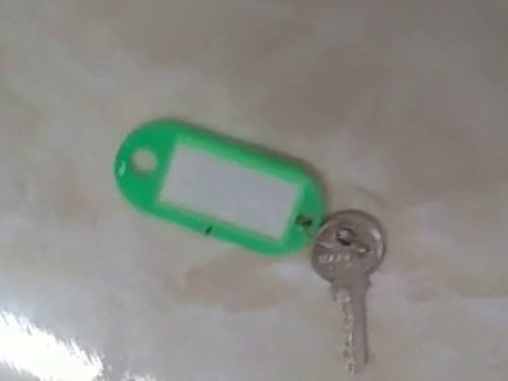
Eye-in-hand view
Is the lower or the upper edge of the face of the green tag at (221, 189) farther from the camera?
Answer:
lower
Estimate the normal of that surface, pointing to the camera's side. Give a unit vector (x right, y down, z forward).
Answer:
(0.00, 0.25, -0.97)
